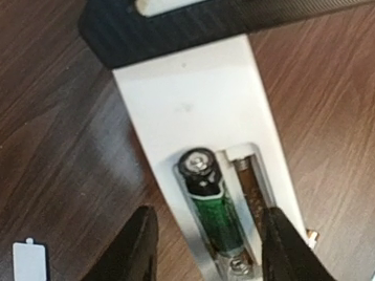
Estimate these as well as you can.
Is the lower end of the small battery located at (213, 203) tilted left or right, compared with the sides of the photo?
right
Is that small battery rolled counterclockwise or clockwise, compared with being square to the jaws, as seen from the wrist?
counterclockwise
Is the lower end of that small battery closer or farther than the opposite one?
farther
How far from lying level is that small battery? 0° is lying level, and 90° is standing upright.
35°
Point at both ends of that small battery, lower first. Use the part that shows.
(234, 257) and (192, 150)
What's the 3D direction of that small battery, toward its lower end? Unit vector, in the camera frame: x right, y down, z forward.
x=0.31, y=0.84, z=0.44
